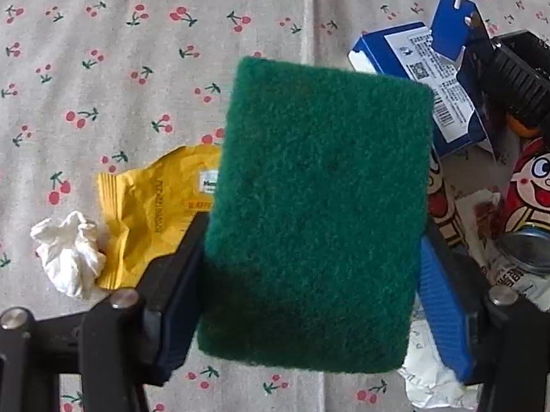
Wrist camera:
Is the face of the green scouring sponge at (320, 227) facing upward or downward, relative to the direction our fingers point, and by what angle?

30 deg up

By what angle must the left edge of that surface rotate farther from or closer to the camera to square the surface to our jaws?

Turn it 5 deg farther from the camera

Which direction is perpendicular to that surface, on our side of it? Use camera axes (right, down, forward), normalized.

x=0.01, y=-0.04, z=-1.00

